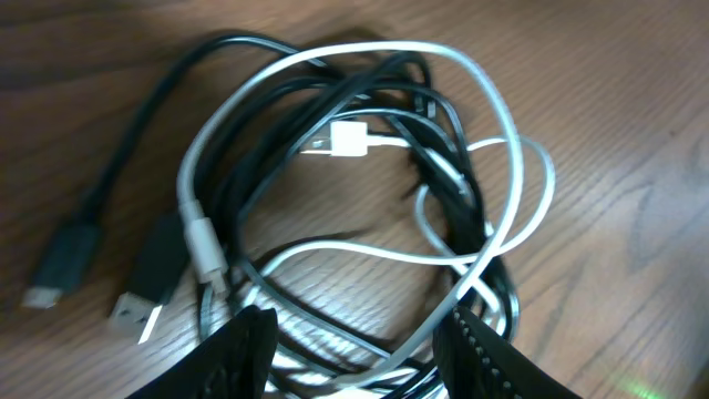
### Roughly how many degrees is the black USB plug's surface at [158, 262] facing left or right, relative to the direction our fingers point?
25 deg right

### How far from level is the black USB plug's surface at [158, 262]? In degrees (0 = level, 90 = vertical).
5 deg

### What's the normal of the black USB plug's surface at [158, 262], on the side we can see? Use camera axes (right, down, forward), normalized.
[0.38, -0.04, -0.93]

